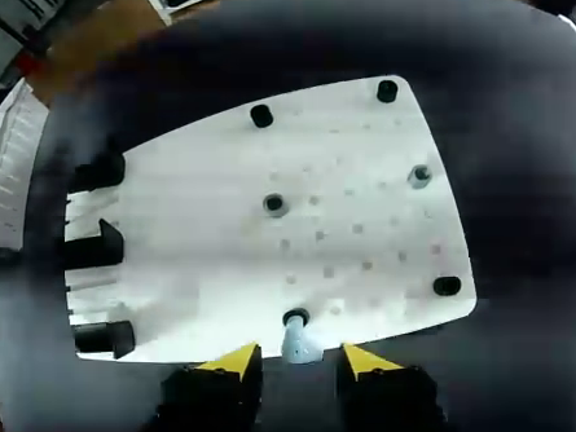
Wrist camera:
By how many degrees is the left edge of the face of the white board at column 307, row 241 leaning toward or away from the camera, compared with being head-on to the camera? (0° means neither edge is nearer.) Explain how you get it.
Normal (right, down, forward): [-0.19, -0.24, -0.95]
Result: 7° away from the camera

